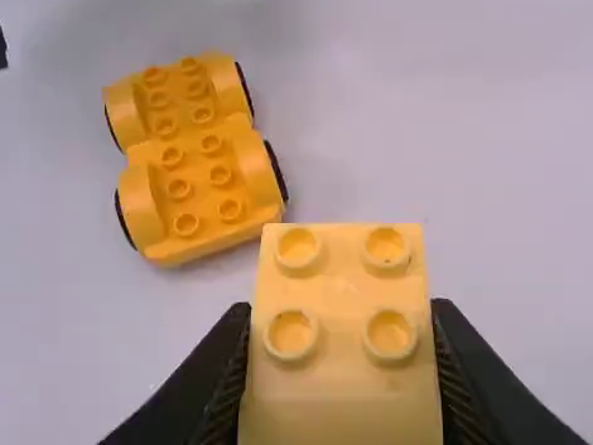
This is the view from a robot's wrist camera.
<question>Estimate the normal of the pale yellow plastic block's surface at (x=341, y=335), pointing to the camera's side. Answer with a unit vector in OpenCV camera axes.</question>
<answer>[-0.05, -0.51, -0.86]</answer>
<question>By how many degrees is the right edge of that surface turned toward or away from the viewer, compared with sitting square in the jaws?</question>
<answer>Away from the viewer by 2 deg</answer>
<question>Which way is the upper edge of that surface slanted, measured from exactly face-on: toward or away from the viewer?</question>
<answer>Away from the viewer</answer>
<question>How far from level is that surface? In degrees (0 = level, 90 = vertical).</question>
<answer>5 deg</answer>
